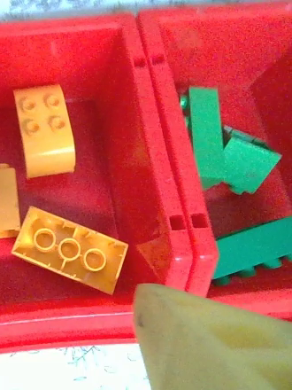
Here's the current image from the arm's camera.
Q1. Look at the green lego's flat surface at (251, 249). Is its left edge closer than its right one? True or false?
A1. true

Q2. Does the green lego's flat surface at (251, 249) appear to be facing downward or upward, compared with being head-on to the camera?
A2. up

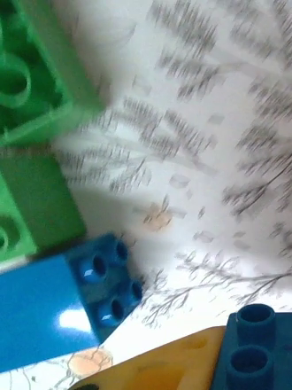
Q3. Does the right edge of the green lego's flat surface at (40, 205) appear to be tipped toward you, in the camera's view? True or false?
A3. false

